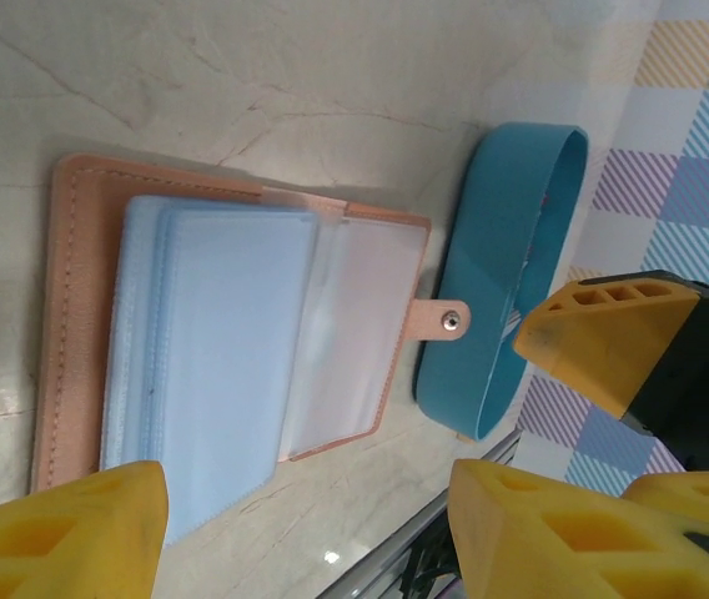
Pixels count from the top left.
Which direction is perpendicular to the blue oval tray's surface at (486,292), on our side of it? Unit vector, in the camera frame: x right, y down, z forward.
(-0.59, 0.13, -0.80)
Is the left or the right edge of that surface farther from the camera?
The left edge
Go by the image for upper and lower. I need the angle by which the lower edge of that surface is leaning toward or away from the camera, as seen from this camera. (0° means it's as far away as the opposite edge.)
Away from the camera by 7 degrees
